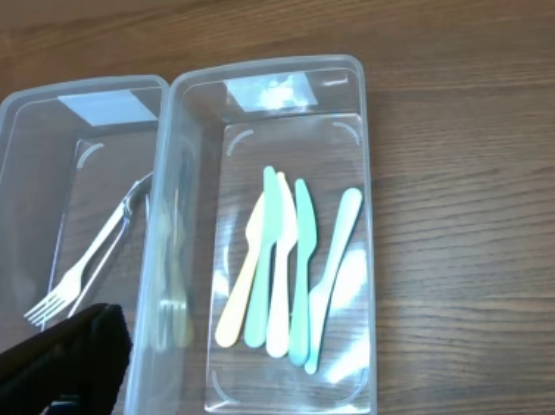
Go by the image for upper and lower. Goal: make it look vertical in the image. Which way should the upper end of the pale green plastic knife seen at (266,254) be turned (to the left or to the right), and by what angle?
Turn it 8° to the left.
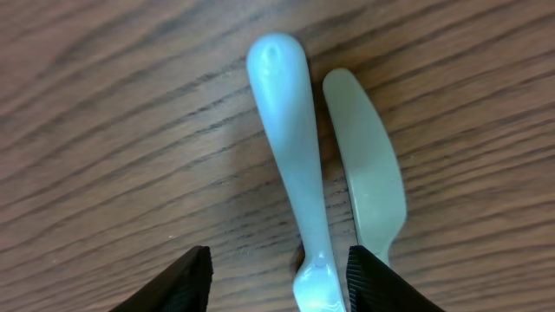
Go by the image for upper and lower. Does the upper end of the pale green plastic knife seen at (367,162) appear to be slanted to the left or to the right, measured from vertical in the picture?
To the left.
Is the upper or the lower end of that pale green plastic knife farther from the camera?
The lower end.
